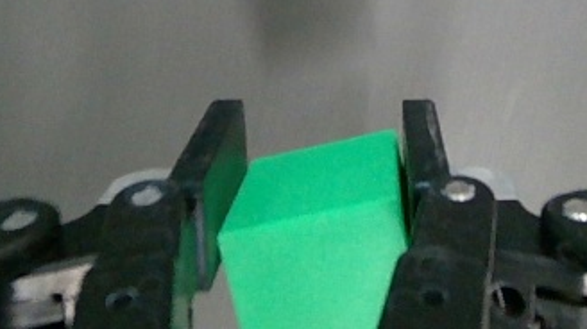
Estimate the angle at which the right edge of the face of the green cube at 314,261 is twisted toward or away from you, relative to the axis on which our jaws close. 3° away
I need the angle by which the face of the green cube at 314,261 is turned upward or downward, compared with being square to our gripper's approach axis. 2° down
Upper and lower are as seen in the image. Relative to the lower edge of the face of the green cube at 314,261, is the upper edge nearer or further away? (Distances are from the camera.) nearer
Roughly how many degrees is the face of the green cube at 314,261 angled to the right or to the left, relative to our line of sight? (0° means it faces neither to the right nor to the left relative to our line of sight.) 1° left
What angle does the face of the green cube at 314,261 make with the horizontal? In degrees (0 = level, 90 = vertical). 2°
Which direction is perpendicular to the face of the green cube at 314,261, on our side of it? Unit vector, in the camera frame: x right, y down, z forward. [-0.05, 0.46, -0.89]
